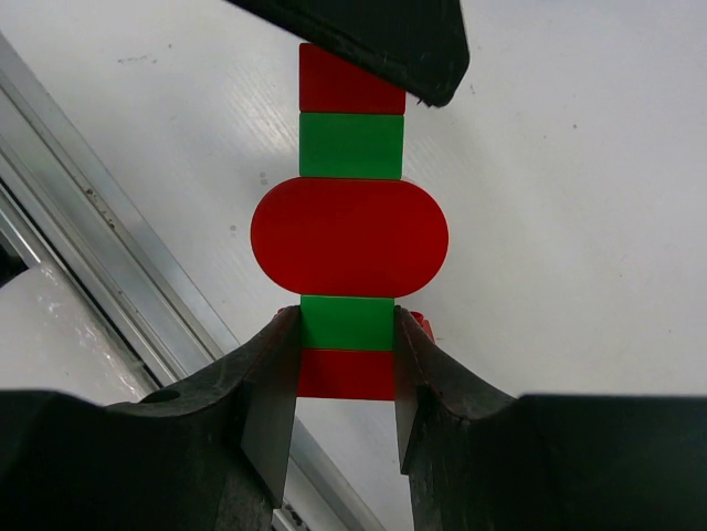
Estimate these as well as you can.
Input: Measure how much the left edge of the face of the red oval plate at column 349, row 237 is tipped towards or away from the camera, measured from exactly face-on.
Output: Away by 4 degrees
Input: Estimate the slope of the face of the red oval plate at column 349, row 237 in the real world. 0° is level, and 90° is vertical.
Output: 18 degrees
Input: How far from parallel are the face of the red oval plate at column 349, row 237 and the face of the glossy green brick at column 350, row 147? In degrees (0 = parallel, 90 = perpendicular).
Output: 0 degrees
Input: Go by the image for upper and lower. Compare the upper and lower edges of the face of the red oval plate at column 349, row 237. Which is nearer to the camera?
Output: Upper
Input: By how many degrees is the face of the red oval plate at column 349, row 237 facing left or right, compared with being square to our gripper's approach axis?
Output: Left by 2 degrees
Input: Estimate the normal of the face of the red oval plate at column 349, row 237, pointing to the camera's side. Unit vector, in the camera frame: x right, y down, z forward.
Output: x=-0.06, y=0.27, z=-0.96
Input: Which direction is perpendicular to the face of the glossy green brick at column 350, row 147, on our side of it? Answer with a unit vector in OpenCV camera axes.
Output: x=-0.06, y=0.27, z=-0.96
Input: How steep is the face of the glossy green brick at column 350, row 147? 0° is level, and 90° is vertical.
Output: 18 degrees
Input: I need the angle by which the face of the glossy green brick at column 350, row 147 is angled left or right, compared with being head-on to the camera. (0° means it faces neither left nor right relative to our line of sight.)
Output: Left by 4 degrees
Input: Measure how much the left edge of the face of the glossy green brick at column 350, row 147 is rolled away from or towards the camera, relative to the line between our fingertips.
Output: Away by 2 degrees
